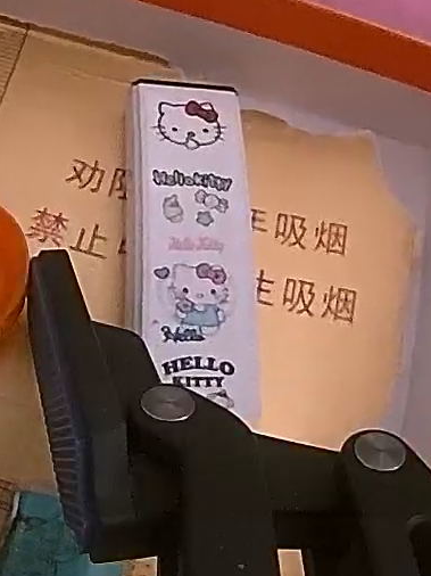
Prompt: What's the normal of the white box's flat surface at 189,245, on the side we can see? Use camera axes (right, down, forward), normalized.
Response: x=0.29, y=-0.33, z=-0.90

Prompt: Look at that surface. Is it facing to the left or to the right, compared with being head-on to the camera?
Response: right

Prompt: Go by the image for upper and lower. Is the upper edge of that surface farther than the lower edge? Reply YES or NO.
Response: YES

